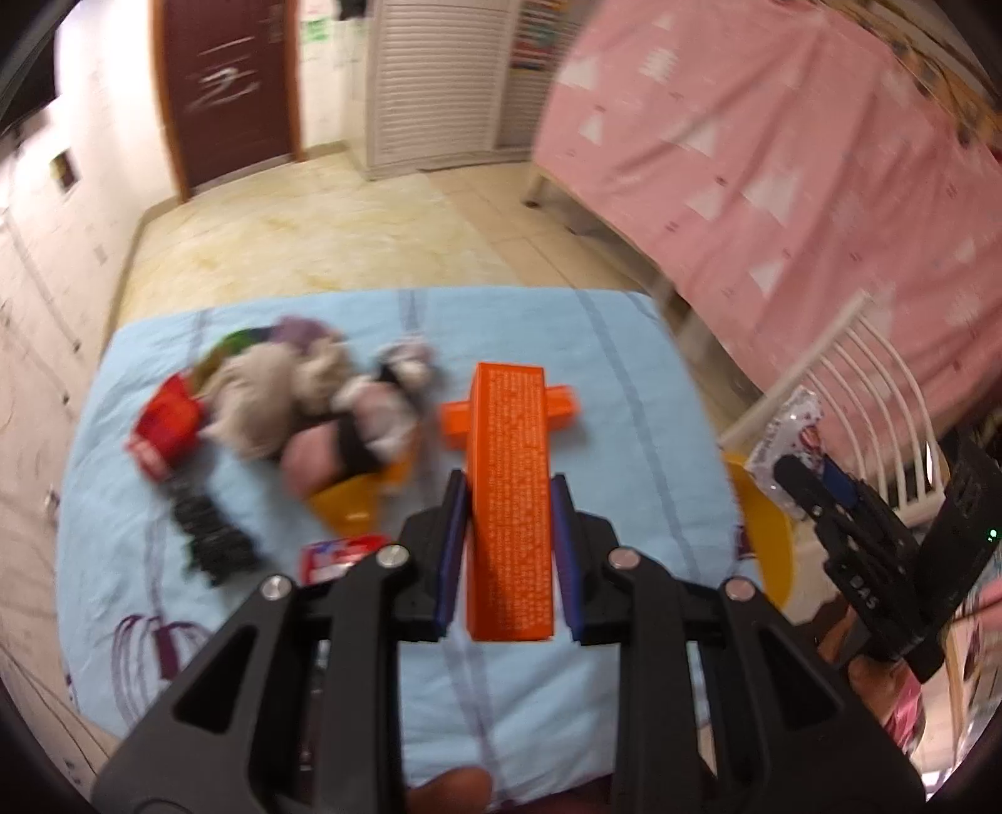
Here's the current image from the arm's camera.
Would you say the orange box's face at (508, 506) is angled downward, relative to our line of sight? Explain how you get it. Normal (right, down, forward): (0.13, -0.44, -0.89)
Result: No
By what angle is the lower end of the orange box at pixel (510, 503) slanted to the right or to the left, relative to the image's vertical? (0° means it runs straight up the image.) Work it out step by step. Ends: lower (511, 642); upper (509, 362)
Result: 0°
